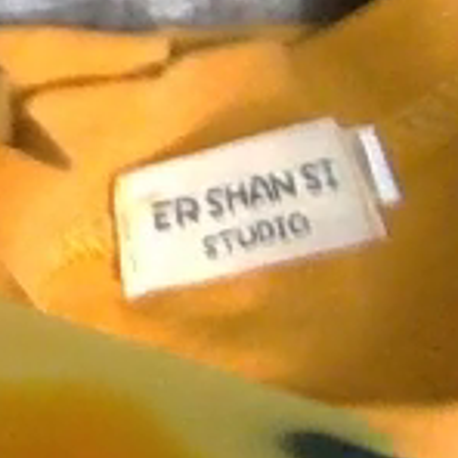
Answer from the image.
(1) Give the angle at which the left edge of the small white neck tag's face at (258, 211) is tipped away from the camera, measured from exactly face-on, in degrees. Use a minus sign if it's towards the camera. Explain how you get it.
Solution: Normal (right, down, forward): [0.72, 0.15, -0.68]
Result: -48
